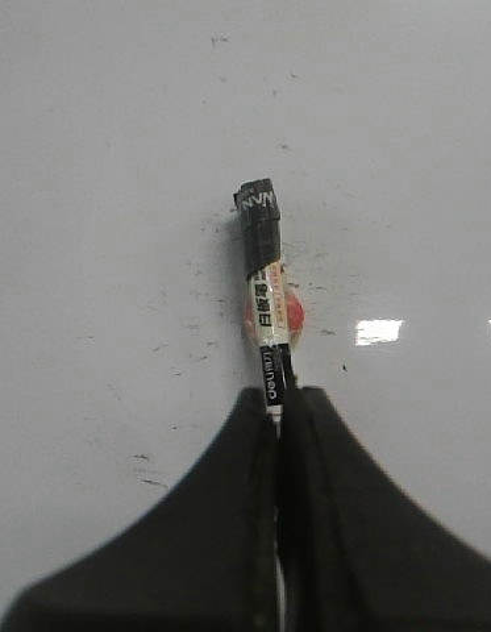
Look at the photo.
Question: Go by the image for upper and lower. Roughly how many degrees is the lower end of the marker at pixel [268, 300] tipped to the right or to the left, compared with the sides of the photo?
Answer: To the right by 7°

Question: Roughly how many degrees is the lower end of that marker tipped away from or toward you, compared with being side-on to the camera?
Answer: Toward me by 8°

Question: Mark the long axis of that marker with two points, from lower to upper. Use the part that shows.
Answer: [282, 421] and [254, 180]

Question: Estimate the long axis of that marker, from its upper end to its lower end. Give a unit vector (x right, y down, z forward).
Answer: (0.11, 0.99, -0.11)

